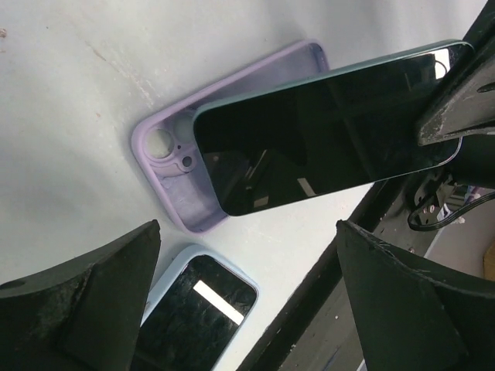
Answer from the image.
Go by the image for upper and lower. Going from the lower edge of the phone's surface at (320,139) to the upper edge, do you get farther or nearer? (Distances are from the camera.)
Nearer.
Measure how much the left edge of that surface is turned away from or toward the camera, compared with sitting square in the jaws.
Toward by 6 degrees.
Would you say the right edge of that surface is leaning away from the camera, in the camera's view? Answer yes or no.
Yes.
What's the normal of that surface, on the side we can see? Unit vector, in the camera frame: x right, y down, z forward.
[0.10, 0.50, -0.86]
